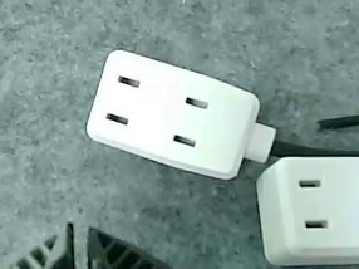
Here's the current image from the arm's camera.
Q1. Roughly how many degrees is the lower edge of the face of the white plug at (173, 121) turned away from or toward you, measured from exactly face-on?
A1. 0°.

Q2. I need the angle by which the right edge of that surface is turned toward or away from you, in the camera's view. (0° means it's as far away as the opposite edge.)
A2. 5° toward me.

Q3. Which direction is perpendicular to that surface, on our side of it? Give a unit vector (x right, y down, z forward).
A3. x=-0.08, y=0.03, z=-1.00

